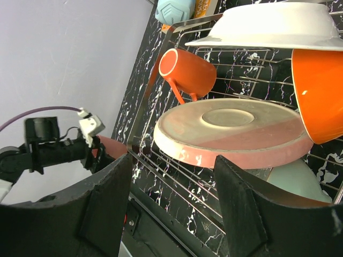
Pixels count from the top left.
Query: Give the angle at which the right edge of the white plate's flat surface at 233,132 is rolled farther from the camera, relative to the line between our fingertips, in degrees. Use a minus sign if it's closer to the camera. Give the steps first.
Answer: Normal (right, down, forward): x=-0.08, y=-0.91, z=-0.40
Line between the fingertips: x=1.00, y=-0.01, z=-0.01
Result: -4
